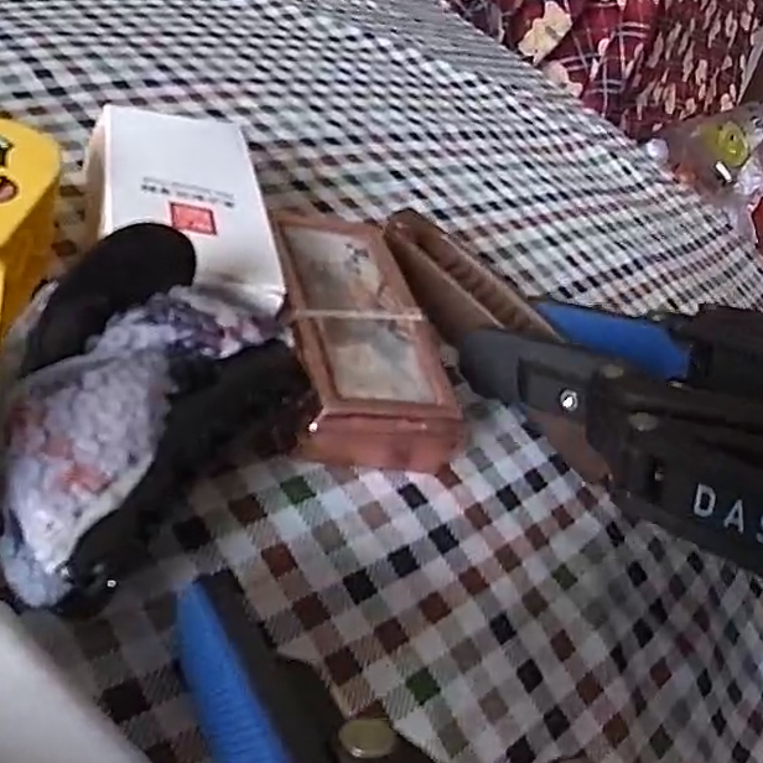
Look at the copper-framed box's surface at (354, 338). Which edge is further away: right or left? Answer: the right edge
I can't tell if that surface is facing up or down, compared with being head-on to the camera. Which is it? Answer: up
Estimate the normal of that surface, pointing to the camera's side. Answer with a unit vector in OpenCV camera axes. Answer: (0.43, -0.66, -0.62)
